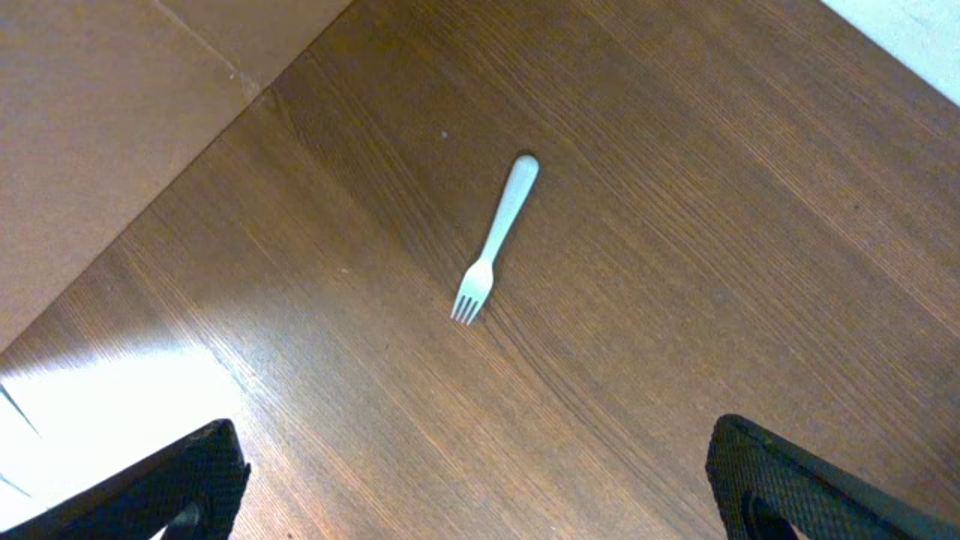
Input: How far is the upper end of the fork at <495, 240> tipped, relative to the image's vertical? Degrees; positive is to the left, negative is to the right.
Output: -23
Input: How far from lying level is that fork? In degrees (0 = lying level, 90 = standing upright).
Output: 0°
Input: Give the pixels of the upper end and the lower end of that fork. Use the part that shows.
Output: <530, 155> and <460, 322>
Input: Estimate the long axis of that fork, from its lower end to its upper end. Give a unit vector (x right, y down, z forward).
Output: [0.39, -0.92, 0.06]
